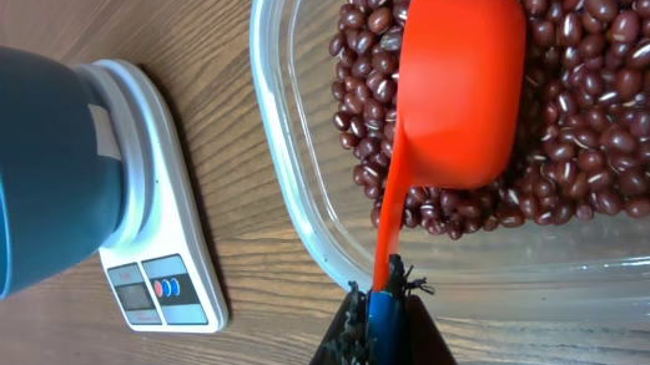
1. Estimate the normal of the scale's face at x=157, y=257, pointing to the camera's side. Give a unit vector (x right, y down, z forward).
x=-0.66, y=0.26, z=-0.71
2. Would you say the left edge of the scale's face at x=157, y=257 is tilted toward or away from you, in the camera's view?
away from me
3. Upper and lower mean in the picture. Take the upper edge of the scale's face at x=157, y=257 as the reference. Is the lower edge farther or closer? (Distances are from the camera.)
farther
